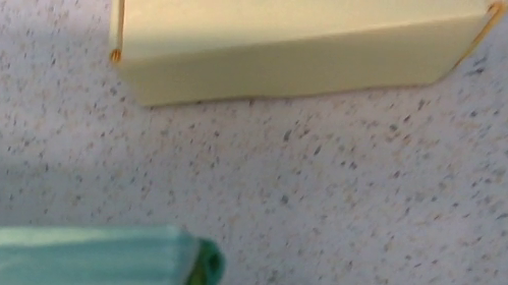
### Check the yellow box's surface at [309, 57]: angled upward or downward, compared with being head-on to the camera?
down

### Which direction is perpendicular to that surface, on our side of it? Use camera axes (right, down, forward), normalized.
(0.02, 0.90, -0.44)

